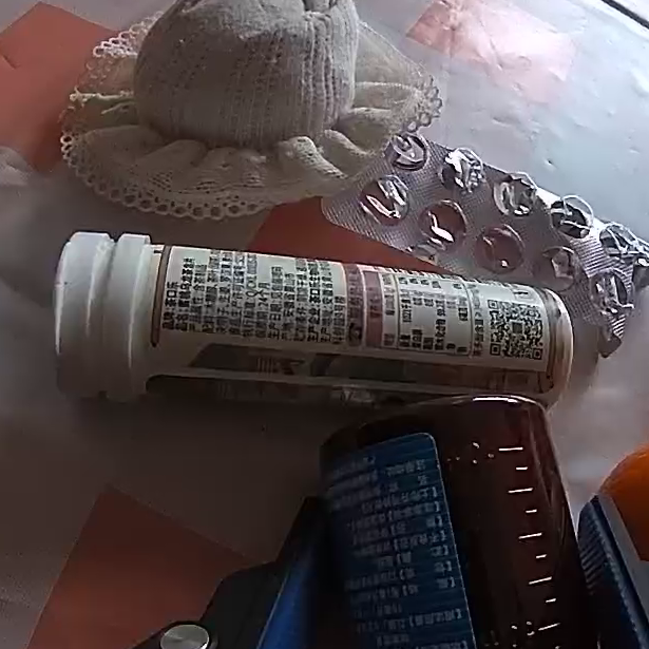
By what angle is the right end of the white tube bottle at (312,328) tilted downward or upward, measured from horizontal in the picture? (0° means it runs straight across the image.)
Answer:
Down by 5°.
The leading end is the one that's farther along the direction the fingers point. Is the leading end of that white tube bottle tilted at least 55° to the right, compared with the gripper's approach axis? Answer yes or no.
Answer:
Yes.
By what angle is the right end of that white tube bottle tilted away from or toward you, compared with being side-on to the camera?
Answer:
Away by 11°.
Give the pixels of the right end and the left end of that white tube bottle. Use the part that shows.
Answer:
(574,352) and (53,306)
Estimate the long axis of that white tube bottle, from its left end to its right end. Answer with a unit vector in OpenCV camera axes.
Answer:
x=0.98, y=0.09, z=0.18
